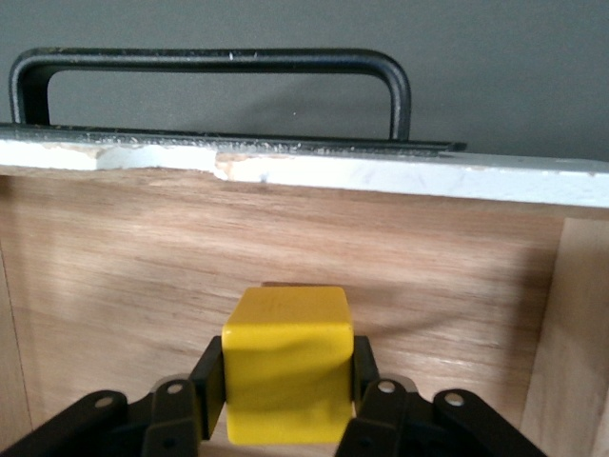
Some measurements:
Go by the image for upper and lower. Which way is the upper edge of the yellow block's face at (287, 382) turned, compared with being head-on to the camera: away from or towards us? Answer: Towards
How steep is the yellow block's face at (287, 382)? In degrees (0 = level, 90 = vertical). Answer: 14 deg
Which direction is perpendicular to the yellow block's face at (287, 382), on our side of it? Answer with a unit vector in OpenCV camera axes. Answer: x=0.01, y=0.11, z=-0.99
